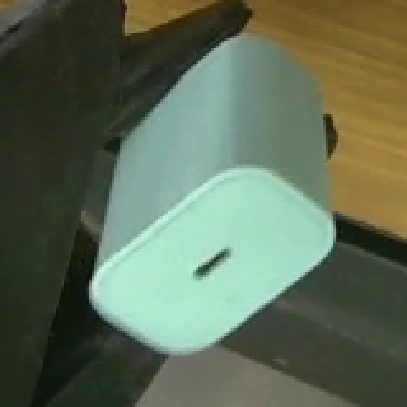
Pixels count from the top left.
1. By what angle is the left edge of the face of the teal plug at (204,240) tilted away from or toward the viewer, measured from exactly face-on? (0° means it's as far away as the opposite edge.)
away by 4 degrees
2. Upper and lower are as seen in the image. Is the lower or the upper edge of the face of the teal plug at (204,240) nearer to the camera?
upper
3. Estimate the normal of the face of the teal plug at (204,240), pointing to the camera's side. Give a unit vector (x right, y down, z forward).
(-0.06, 0.67, -0.74)
